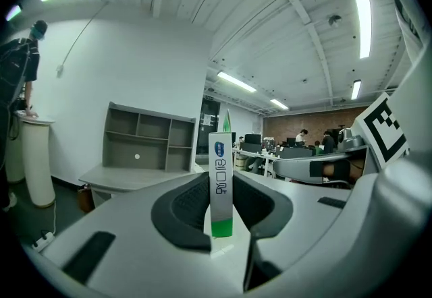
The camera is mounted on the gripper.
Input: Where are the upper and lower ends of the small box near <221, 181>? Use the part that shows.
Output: <220, 132> and <222, 237>
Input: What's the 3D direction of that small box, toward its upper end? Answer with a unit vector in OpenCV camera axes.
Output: [-0.01, -1.00, -0.05]
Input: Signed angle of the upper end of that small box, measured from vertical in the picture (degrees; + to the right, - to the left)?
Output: -1
